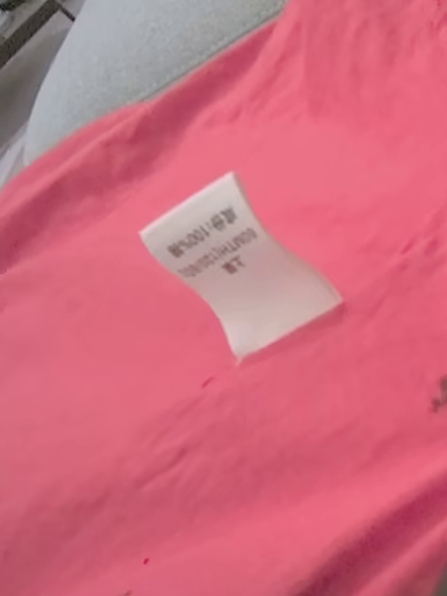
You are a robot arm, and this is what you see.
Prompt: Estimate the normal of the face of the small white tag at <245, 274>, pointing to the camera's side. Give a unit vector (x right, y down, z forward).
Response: (-0.03, 0.72, -0.70)

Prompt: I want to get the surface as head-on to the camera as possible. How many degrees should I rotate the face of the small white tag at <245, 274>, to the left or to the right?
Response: turn it to the right by 2 degrees

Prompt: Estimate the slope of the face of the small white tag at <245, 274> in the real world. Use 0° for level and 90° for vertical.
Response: 90 degrees

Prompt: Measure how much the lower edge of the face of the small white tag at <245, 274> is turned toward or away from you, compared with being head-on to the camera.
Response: away from me by 44 degrees

